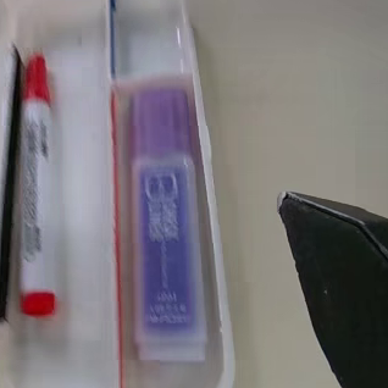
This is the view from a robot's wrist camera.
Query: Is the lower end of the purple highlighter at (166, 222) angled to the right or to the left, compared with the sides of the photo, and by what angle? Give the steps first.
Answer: Ends: lower (171, 361); upper (160, 88)
Result: right by 2 degrees
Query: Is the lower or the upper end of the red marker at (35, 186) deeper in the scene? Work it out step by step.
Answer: Ends: lower (34, 316); upper (36, 55)
Axis, upper to lower (right, down, forward): x=0.13, y=0.91, z=-0.40
Result: upper
